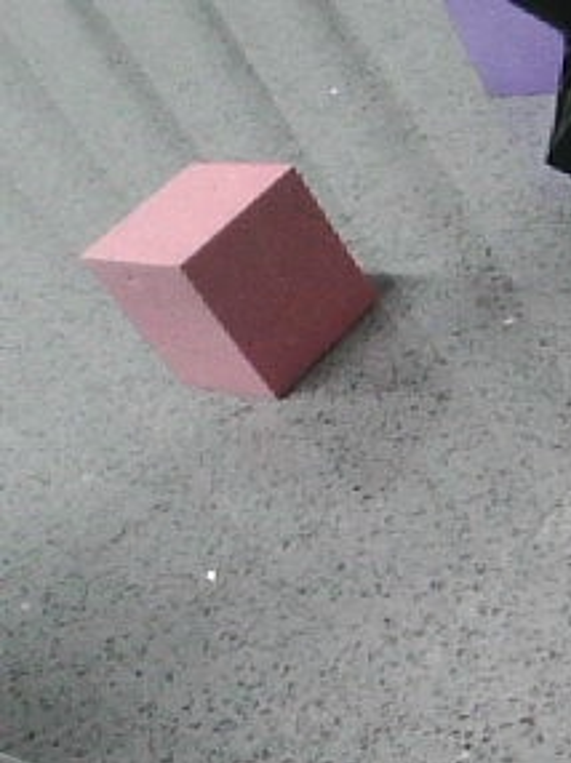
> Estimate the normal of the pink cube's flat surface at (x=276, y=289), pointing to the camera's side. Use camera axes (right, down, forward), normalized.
[0.58, 0.11, -0.81]
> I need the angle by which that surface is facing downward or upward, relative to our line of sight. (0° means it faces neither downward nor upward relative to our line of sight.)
Down by 5 degrees
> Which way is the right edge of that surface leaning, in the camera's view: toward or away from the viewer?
Away
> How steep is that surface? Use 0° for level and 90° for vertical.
89 degrees
